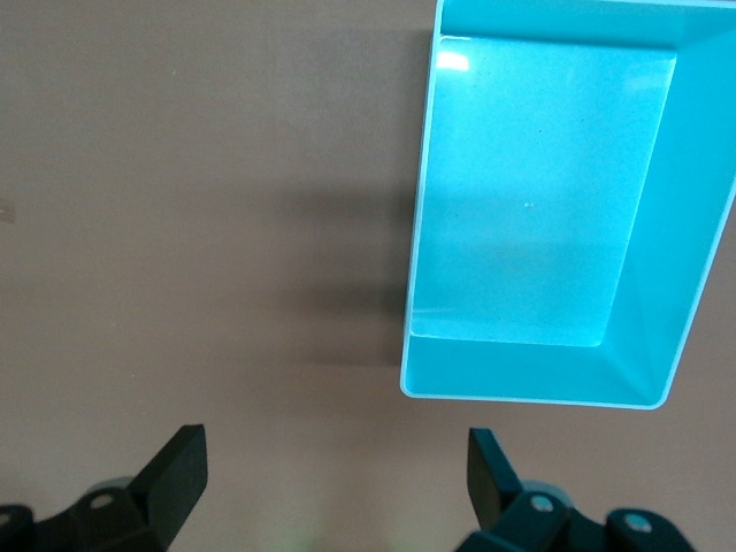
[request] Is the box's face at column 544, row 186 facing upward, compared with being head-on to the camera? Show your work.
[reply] Normal (right, down, forward): [-0.01, 0.32, -0.95]
Result: no
